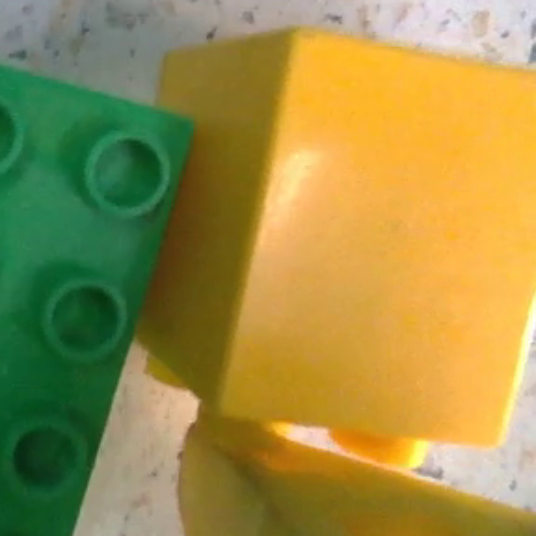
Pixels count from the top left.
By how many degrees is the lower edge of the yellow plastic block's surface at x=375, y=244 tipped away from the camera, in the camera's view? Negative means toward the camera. 10
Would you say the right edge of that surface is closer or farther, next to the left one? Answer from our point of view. farther
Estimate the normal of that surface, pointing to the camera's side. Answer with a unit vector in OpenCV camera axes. x=0.44, y=0.18, z=-0.88
